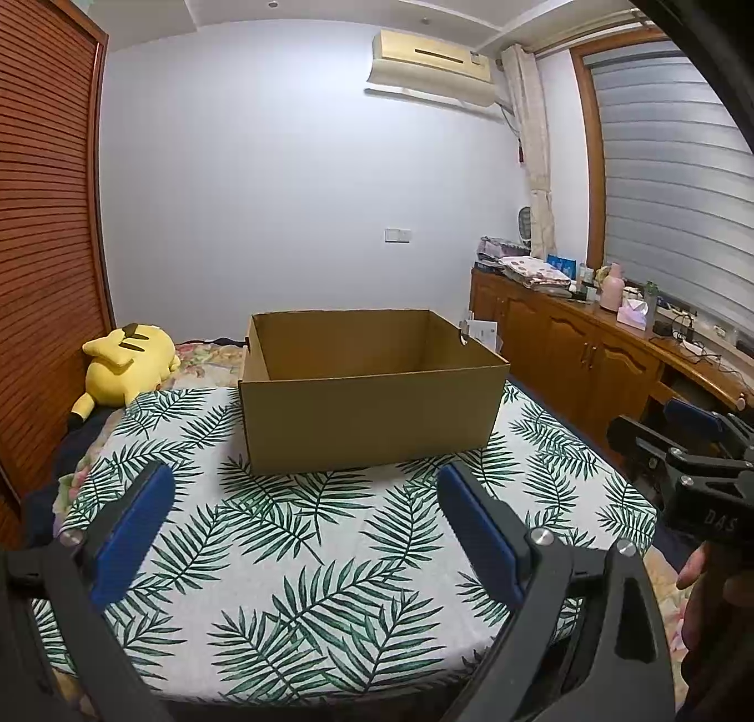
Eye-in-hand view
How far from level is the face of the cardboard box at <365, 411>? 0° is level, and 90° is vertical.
87°

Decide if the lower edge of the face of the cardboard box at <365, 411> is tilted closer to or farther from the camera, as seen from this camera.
Farther from the camera

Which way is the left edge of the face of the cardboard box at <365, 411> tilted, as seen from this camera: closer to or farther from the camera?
Closer to the camera

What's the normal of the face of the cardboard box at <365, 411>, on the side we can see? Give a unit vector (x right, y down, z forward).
x=0.29, y=0.44, z=-0.85

